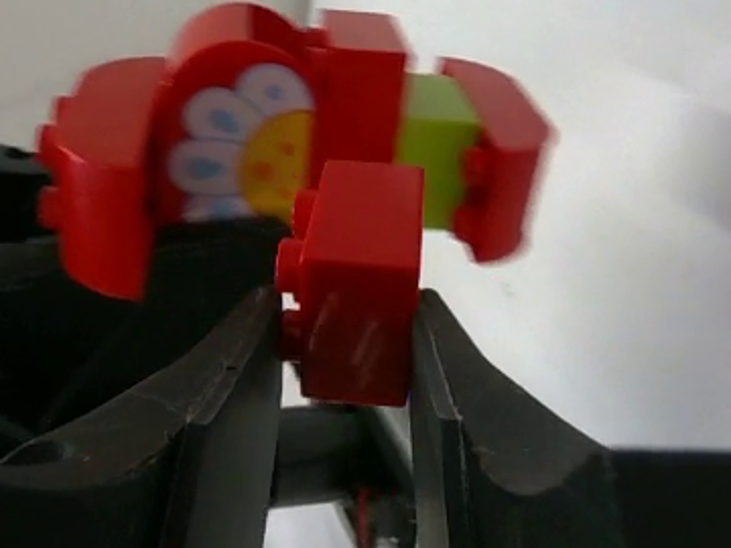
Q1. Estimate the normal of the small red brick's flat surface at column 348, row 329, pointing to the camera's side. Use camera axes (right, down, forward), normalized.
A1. [-0.09, 0.56, -0.83]

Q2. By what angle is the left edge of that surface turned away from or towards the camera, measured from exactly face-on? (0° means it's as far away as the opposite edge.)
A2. away by 8°

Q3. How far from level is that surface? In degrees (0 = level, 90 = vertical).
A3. 69°

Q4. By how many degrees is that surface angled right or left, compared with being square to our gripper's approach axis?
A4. left by 5°

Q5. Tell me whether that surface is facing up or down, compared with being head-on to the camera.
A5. down

